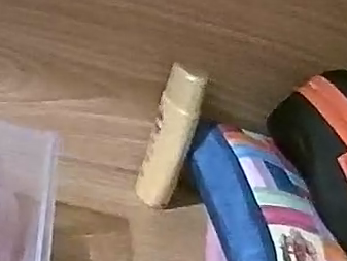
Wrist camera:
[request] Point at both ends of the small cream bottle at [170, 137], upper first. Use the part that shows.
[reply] [189, 68] and [148, 205]
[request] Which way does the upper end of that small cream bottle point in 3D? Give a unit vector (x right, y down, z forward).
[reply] (0.29, -0.90, -0.33)
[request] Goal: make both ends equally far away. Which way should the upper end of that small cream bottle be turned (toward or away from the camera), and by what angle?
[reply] turn it 20° away from the camera
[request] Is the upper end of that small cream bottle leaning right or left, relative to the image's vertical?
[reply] right
